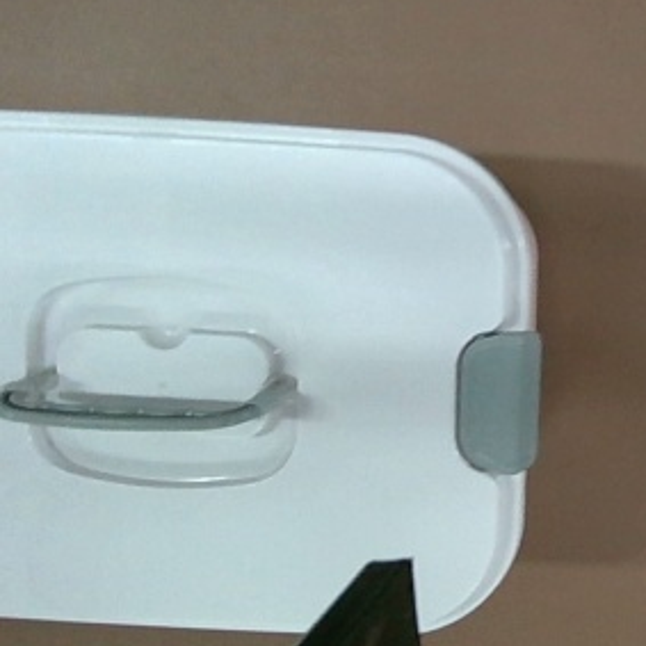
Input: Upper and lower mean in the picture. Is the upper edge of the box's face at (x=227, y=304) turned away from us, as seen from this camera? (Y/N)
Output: N
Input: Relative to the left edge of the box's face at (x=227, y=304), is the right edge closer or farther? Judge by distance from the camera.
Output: closer
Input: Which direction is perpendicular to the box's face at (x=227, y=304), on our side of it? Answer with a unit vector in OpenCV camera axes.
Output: [-0.42, 0.17, -0.89]
